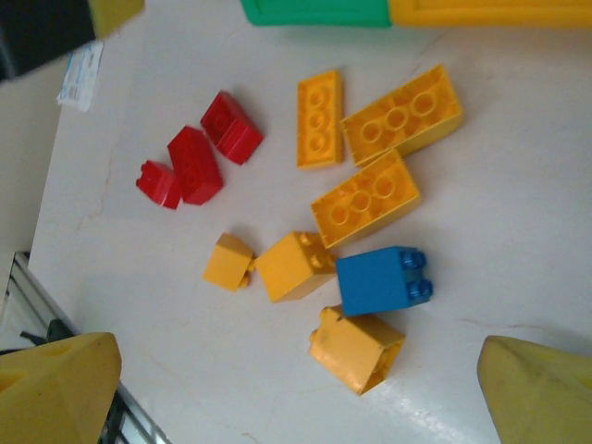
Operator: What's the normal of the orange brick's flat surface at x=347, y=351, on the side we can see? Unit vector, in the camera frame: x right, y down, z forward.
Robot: (-0.59, -0.10, -0.80)
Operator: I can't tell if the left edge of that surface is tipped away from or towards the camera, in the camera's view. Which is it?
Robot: away
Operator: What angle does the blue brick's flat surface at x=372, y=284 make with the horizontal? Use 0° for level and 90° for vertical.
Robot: 1 degree
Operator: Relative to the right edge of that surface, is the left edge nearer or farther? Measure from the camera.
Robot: farther
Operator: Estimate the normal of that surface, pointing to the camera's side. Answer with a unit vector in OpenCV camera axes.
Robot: (-0.59, -0.08, -0.80)
